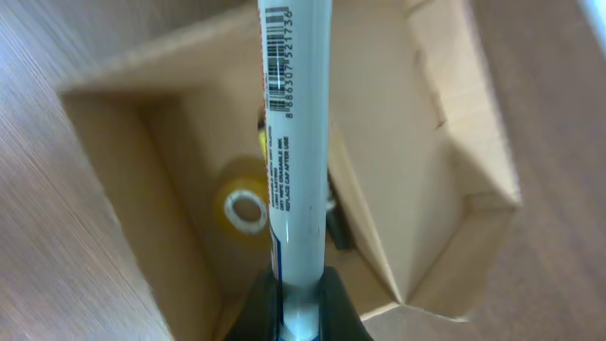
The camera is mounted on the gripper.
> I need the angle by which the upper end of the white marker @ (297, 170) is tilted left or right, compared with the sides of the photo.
0 deg
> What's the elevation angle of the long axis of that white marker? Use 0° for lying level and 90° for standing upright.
10 deg
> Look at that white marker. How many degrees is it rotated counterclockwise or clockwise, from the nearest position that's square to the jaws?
0 deg
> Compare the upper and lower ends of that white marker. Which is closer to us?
Upper
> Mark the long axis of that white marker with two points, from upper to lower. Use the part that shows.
(298, 0) and (296, 340)
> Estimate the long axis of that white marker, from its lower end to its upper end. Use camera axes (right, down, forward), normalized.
(0.01, -0.96, -0.29)
